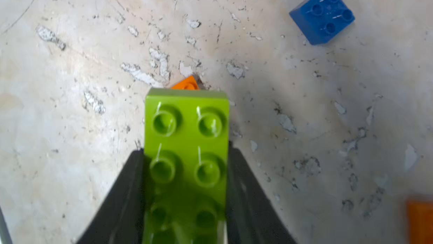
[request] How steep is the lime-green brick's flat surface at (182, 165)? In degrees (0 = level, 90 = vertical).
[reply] 4°
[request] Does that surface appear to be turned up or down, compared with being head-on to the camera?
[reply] Down
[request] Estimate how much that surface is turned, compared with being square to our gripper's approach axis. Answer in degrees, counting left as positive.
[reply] 2
